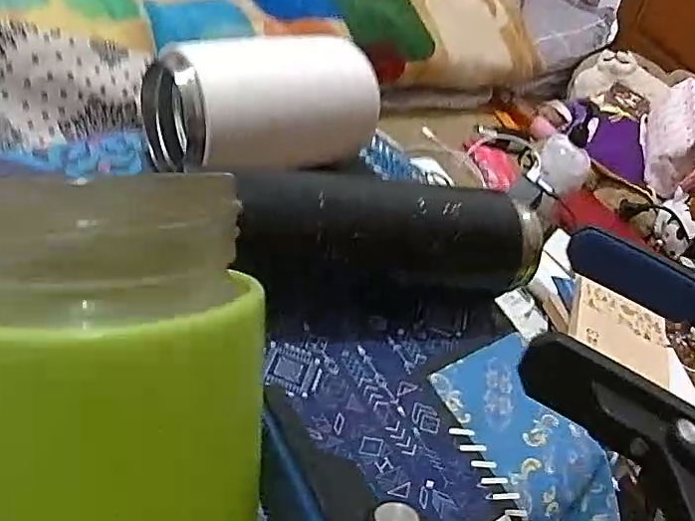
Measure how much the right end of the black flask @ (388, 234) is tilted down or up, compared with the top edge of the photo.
6° down

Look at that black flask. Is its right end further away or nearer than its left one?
Further away

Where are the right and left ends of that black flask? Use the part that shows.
(542, 252) and (232, 219)

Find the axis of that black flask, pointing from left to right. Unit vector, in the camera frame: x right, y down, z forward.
[0.90, 0.08, 0.43]

